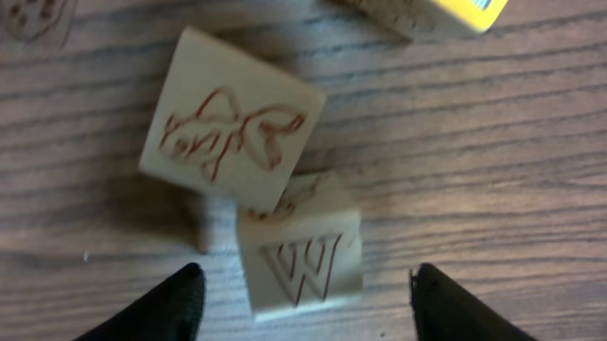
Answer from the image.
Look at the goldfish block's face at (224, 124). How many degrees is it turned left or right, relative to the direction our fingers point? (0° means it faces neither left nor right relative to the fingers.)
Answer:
Right by 9°
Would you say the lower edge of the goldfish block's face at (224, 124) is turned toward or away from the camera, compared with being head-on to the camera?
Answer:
Away from the camera
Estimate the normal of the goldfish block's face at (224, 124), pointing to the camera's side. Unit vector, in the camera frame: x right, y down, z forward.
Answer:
(0.15, 0.32, -0.94)
